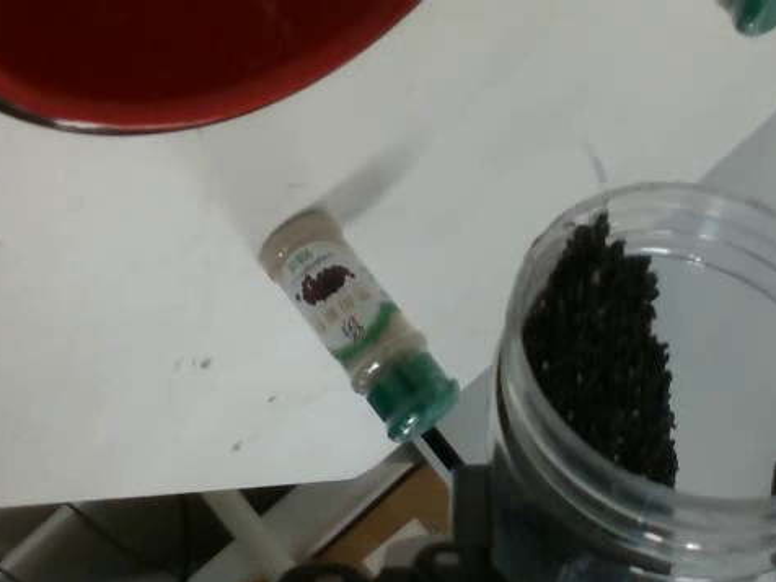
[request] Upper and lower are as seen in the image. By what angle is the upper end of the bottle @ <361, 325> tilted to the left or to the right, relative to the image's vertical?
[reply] Left by 39 deg.
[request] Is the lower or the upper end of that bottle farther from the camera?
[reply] Upper.
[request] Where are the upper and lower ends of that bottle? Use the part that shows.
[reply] <280, 226> and <438, 421>
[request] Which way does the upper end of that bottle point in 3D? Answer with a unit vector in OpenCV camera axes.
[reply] x=-0.60, y=-0.73, z=0.32
